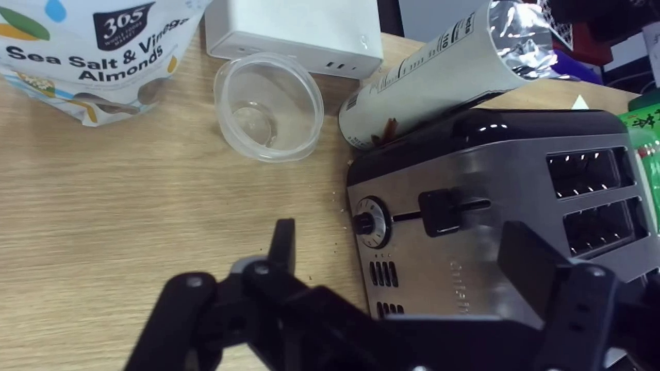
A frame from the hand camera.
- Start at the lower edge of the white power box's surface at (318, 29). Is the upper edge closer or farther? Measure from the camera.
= farther
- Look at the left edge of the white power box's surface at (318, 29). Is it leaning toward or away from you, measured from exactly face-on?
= toward
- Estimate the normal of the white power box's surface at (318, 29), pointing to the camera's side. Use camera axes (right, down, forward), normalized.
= x=0.50, y=-0.16, z=-0.85
